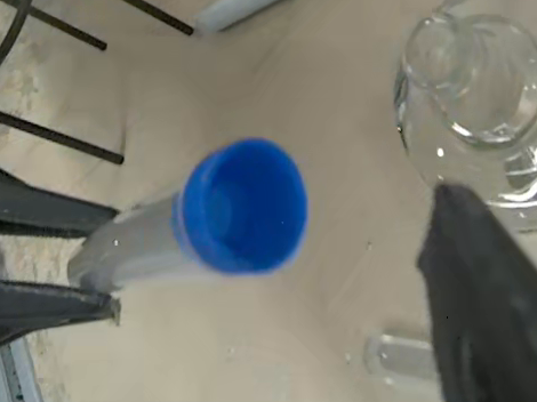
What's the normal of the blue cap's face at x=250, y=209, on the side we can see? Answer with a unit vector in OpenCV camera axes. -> x=0.02, y=0.09, z=-1.00
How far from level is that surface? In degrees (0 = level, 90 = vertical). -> 42 degrees
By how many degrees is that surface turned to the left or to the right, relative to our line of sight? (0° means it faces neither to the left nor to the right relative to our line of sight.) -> 0 degrees
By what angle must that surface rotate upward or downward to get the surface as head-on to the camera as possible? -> Turn it upward by 6 degrees
